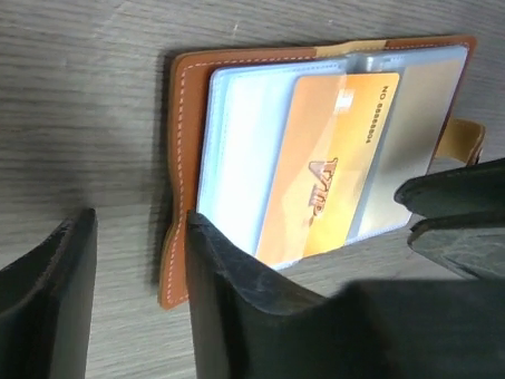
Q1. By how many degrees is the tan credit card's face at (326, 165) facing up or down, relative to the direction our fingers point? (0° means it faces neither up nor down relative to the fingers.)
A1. 24 degrees up

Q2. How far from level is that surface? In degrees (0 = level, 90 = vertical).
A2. 1 degree

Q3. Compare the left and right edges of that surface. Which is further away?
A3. Right

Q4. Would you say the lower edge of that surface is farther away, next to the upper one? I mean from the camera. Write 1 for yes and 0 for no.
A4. 1

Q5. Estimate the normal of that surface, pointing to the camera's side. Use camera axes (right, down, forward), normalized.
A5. [0.59, 0.44, -0.68]

